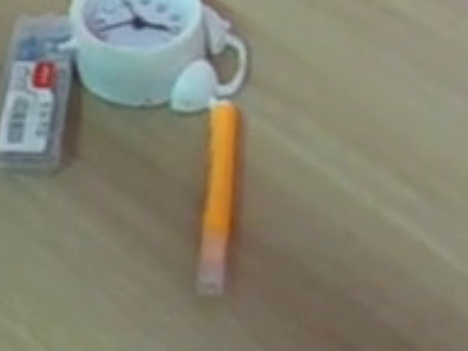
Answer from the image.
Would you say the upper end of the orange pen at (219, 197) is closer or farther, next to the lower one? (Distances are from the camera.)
farther
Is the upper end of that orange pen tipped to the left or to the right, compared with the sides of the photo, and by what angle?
5 degrees to the right
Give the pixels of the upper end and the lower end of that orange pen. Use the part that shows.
(227, 101) and (209, 294)
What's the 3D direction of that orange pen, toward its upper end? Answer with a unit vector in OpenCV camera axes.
x=0.07, y=-0.75, z=0.65
